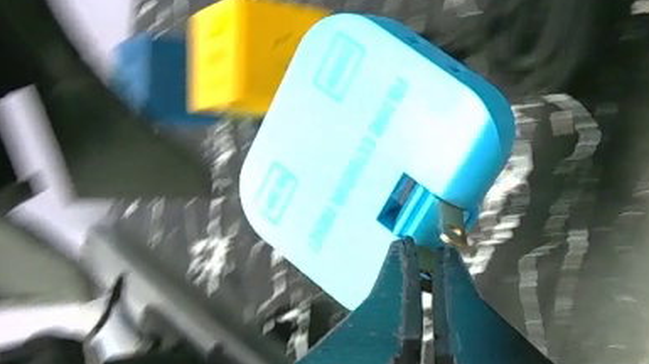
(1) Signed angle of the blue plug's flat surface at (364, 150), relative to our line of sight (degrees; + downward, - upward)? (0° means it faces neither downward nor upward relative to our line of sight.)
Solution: 10
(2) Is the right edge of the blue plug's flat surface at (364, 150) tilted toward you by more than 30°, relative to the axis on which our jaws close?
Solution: No
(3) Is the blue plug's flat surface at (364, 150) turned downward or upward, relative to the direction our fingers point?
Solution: Up
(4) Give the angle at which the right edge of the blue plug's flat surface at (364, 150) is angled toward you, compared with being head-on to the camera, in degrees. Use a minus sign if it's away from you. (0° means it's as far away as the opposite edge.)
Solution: 26
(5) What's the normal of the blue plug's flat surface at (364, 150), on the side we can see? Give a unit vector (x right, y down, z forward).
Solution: [-0.49, 0.20, -0.85]
